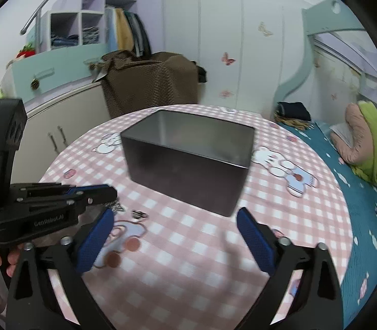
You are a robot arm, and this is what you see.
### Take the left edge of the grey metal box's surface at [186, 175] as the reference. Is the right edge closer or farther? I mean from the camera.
closer

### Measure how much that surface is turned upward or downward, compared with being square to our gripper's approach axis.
down by 24°

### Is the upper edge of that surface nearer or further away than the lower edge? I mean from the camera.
nearer

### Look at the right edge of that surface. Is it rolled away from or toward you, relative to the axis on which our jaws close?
toward

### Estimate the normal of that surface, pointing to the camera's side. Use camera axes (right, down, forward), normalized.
[-0.40, 0.55, -0.73]

